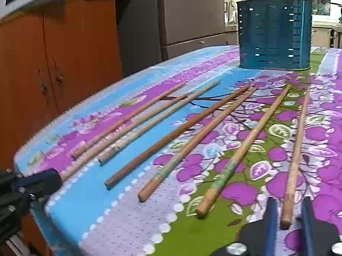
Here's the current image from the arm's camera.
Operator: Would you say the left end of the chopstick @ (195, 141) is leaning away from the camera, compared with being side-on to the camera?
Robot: no
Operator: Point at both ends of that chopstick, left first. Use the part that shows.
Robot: (139, 199) and (256, 87)
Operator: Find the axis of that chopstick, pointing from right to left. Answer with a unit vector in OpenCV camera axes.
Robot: x=-0.62, y=0.47, z=-0.63
